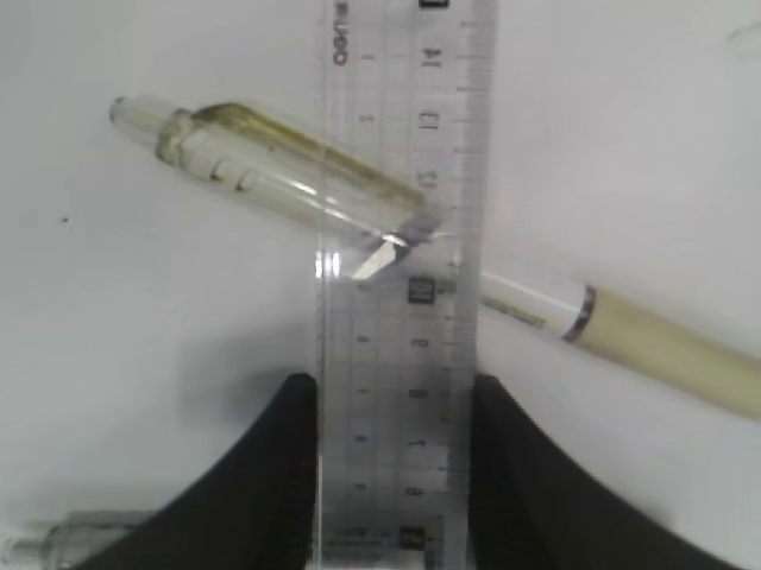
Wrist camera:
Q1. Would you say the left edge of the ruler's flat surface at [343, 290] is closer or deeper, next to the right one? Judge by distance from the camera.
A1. deeper

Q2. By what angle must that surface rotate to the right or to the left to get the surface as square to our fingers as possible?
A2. turn it right by 8 degrees

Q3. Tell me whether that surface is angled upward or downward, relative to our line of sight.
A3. down

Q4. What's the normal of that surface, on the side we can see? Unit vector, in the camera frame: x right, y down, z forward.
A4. x=-0.14, y=0.20, z=-0.97

